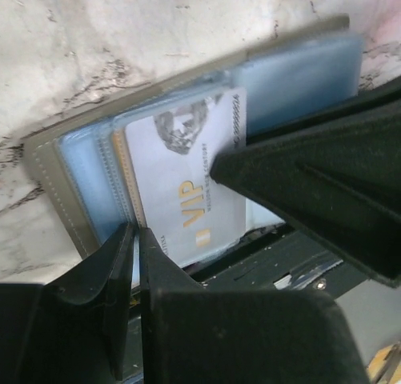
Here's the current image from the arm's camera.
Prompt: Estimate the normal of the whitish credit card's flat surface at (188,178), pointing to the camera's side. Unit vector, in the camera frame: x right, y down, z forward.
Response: [0.47, 0.48, -0.74]

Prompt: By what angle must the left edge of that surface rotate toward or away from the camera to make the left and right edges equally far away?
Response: Turn it away from the camera by 30°.

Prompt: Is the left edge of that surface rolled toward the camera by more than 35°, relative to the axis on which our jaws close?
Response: No.

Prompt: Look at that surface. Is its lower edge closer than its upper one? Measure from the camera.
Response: No.

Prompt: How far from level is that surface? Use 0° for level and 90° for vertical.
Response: 3°.

